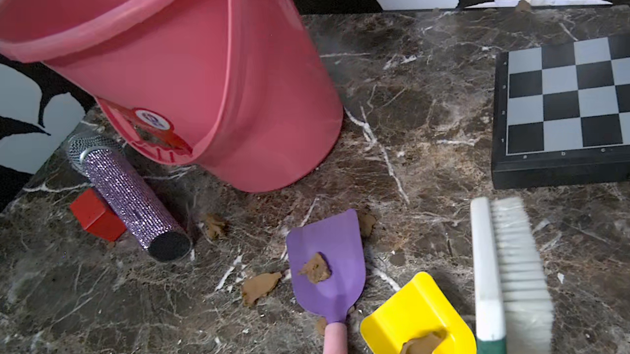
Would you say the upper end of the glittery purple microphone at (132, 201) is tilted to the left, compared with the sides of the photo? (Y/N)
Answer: Y
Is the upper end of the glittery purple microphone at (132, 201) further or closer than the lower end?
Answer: Further.
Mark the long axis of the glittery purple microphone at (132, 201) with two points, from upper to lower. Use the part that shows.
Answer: (76, 132) and (179, 258)
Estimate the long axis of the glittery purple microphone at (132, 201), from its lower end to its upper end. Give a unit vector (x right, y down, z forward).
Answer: [-0.54, -0.42, 0.73]
